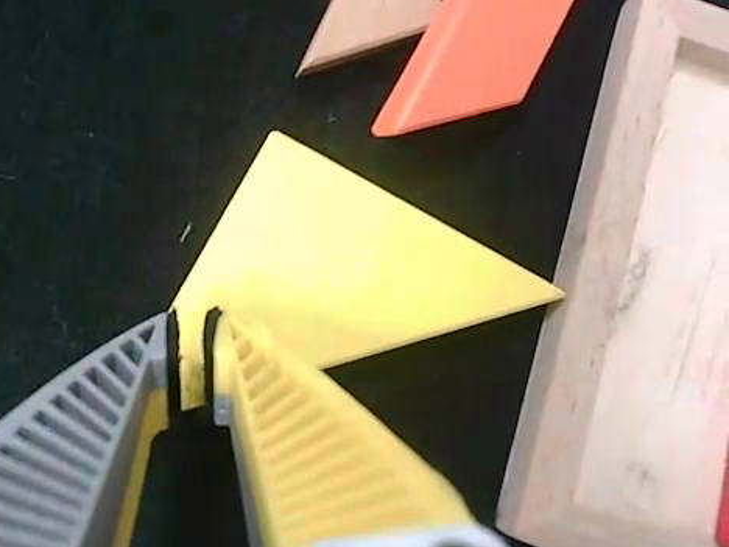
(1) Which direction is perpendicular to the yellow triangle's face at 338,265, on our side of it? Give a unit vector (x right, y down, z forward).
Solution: (0.16, -0.06, -0.98)
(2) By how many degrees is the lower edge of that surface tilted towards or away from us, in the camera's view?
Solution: towards by 4°
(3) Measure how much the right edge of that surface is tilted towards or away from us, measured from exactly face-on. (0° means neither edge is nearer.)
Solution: away by 8°
